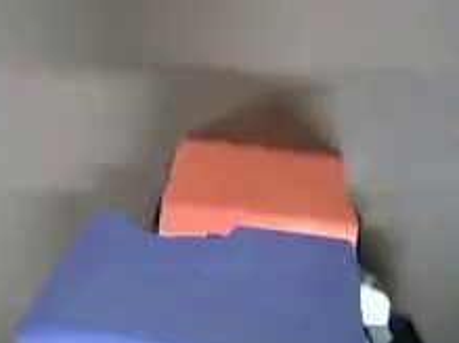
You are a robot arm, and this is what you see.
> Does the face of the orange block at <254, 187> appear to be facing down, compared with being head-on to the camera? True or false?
False
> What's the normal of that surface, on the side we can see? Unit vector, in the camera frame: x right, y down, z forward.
(0.10, -0.93, -0.37)
